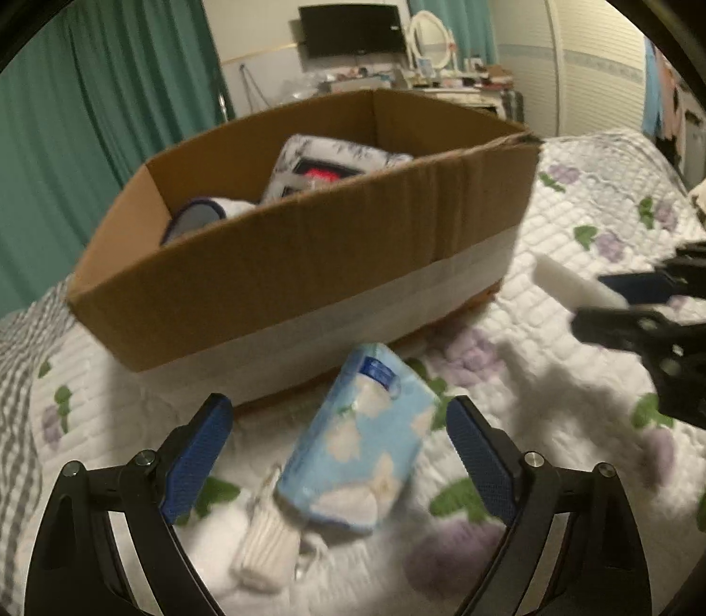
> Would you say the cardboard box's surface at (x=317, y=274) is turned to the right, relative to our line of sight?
Yes
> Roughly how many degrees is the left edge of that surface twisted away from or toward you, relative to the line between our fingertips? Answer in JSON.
{"direction": "toward", "degrees": 22}
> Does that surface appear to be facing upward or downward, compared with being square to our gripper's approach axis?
Down
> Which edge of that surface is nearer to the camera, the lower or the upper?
Upper
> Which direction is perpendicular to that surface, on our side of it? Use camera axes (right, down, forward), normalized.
x=0.41, y=0.66, z=-0.63
